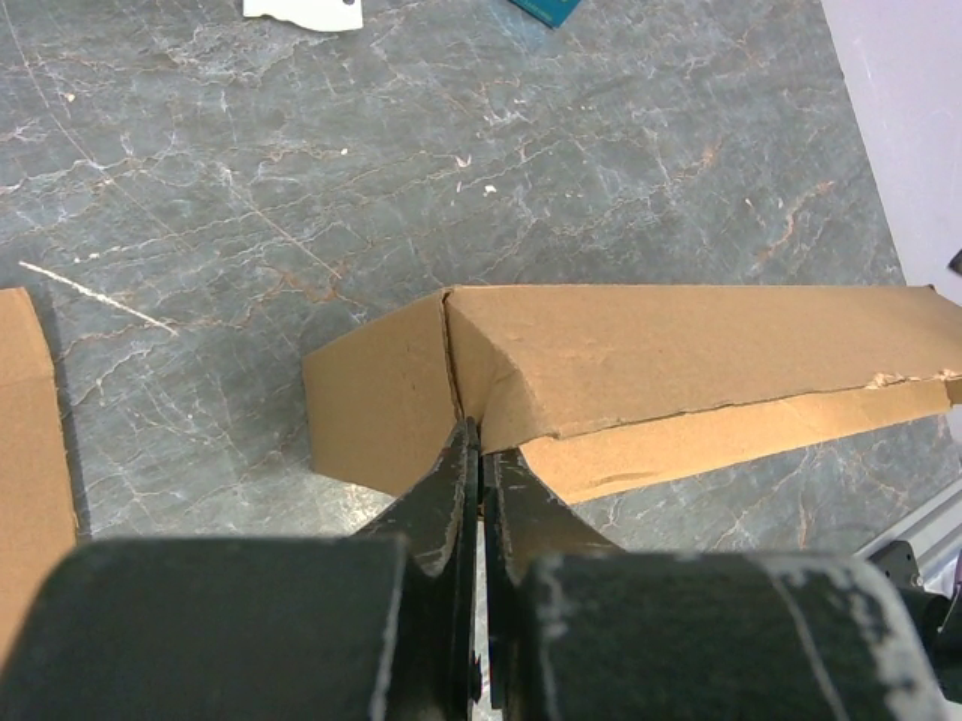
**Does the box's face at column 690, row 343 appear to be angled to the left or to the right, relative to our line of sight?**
Right

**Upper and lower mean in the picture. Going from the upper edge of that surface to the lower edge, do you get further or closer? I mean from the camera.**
Closer

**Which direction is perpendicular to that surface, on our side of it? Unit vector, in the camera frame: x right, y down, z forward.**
[0.22, -0.81, -0.54]

